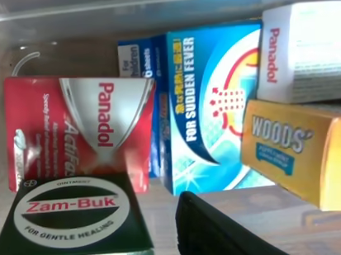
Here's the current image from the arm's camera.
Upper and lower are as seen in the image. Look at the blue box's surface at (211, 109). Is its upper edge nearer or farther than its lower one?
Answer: nearer
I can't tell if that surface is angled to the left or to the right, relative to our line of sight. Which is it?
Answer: right
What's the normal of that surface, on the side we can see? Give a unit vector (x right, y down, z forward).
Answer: (0.38, 0.20, -0.90)
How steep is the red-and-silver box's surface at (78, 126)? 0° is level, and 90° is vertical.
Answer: 3°
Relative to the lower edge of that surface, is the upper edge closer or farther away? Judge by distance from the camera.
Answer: closer
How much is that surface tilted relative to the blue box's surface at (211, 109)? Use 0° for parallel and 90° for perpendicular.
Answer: 5°
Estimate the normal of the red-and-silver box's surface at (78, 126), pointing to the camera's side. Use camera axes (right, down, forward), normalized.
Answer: (0.30, 0.21, -0.93)
